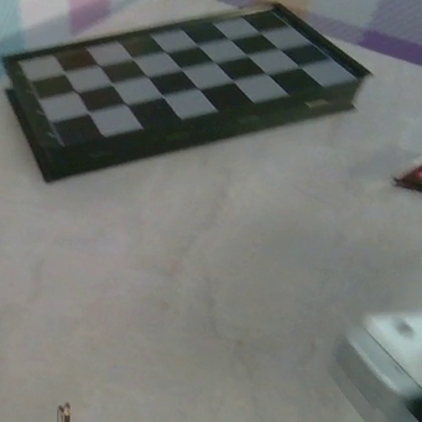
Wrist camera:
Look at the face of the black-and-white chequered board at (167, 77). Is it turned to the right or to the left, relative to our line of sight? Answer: right
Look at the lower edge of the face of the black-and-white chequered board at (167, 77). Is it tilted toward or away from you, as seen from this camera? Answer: toward
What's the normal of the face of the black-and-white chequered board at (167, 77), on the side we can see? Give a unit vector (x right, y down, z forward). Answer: [0.18, -0.71, -0.68]
